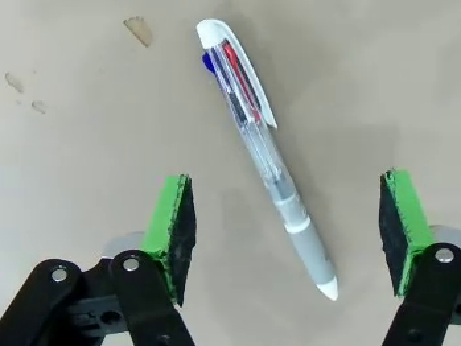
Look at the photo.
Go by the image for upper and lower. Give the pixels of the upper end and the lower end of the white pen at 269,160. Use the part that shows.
209,17 and 332,301
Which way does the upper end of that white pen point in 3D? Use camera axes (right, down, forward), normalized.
[-0.38, -0.80, -0.47]
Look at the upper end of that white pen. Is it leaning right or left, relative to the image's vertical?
left
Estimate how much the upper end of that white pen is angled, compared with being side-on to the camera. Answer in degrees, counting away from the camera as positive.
-32
